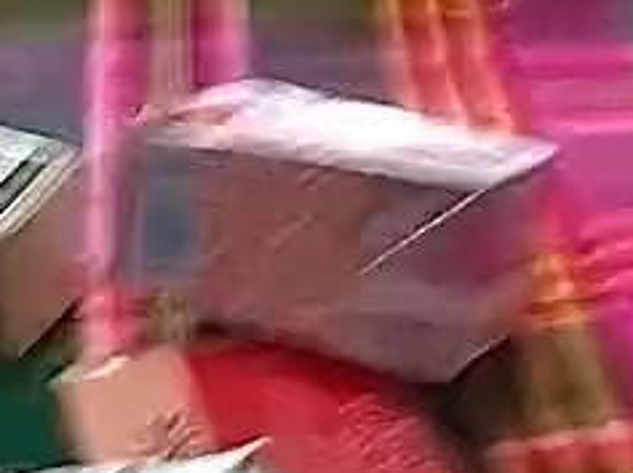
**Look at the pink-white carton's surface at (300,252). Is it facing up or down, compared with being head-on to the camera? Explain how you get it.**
Normal (right, down, forward): (-0.34, 0.14, -0.93)
Result: down

